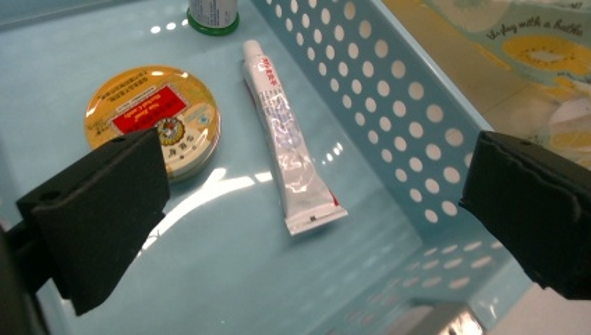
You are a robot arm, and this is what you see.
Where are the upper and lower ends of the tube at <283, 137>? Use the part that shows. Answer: <248, 41> and <316, 227>
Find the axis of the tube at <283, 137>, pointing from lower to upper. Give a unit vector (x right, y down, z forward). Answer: [-0.33, -0.90, 0.27]
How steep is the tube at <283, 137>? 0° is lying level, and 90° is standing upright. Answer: 3 deg
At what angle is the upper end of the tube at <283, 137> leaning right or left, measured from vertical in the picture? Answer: left by 20 deg
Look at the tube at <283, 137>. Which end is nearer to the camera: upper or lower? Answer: the lower end
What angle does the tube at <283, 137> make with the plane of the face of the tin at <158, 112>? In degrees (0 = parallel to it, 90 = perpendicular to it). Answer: 1 deg
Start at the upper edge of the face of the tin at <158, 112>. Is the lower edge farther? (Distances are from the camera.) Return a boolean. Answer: false
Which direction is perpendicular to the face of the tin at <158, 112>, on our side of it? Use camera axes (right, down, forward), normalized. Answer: [0.19, -0.36, -0.91]
